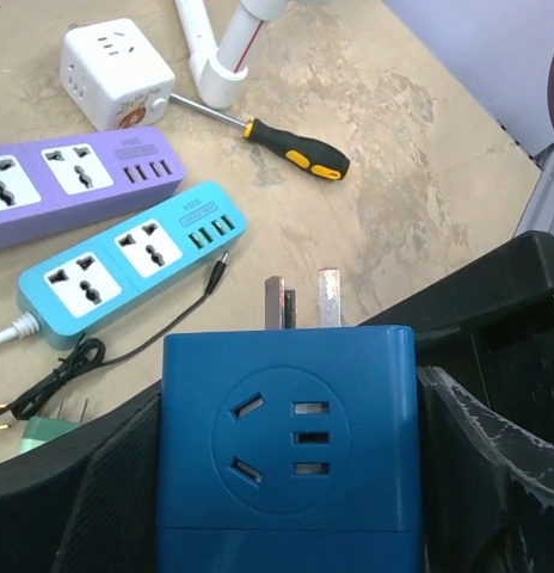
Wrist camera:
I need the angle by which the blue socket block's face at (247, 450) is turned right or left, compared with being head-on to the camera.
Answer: 15 deg left.
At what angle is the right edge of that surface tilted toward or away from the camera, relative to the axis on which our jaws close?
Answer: 6 deg toward.
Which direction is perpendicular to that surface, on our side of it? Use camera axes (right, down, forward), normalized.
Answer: [-0.20, -0.17, -0.96]
